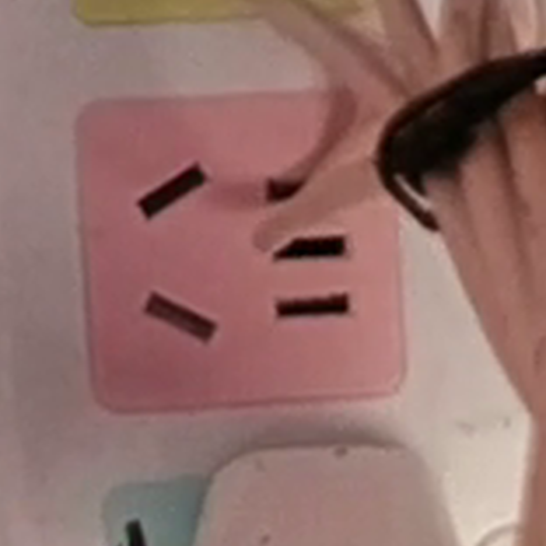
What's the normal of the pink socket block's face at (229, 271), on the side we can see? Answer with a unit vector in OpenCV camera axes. [0.00, 0.15, -0.99]
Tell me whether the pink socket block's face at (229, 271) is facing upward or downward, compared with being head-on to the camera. Downward
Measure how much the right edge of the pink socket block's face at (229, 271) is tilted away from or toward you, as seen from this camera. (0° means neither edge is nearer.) Toward me by 2°
